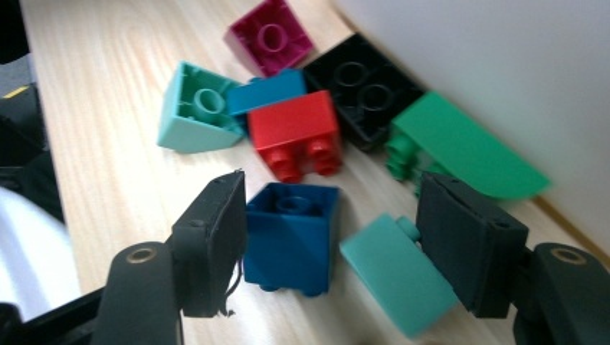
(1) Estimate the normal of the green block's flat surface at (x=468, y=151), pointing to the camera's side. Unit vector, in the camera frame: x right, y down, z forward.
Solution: (-0.18, -0.38, -0.91)
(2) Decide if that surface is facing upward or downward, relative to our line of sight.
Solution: upward
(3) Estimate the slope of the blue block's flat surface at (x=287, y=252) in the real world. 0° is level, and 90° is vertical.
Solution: 33 degrees
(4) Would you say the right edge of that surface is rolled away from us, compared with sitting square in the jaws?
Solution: nope
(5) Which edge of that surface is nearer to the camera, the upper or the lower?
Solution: the upper edge
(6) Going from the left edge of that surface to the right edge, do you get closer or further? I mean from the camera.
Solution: closer
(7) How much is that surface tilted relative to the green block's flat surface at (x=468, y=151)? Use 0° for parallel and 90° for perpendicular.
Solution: 33 degrees
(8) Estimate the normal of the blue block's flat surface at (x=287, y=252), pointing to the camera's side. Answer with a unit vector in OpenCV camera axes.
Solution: (-0.21, 0.19, -0.96)
